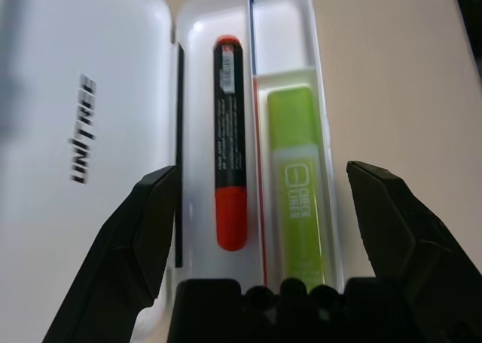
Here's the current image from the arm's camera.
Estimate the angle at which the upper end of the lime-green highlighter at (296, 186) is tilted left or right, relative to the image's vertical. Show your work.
Ends: upper (292, 88); lower (301, 289)
Result: left by 2°

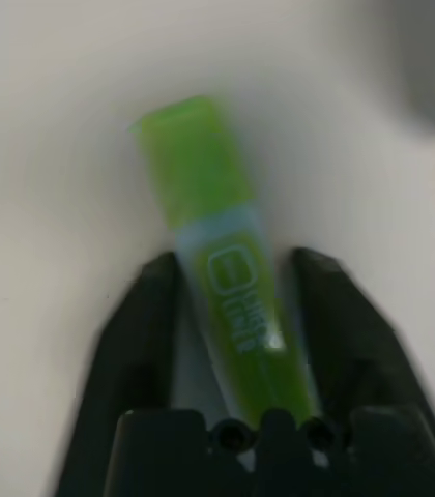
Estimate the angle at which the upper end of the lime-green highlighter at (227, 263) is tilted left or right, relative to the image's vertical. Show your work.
Ends: upper (178, 103); lower (279, 430)
Result: left by 17°

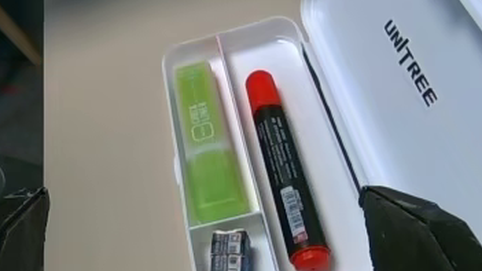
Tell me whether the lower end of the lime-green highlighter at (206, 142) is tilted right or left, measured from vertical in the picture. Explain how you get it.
Ends: lower (219, 221); upper (192, 63)
Result: right

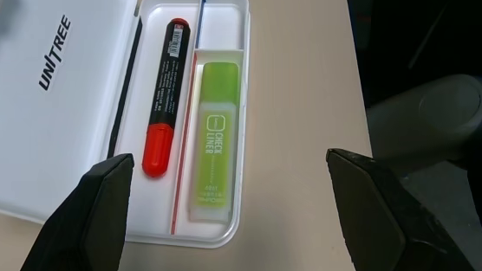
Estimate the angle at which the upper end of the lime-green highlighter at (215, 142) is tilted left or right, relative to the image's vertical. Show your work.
Ends: upper (219, 62); lower (210, 222)
Result: right by 3°

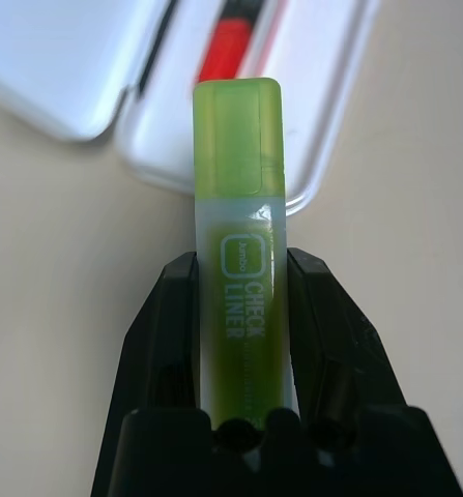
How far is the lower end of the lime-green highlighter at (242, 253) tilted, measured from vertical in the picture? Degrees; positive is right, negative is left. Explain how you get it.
Ends: lower (245, 429); upper (238, 79)
Result: 1

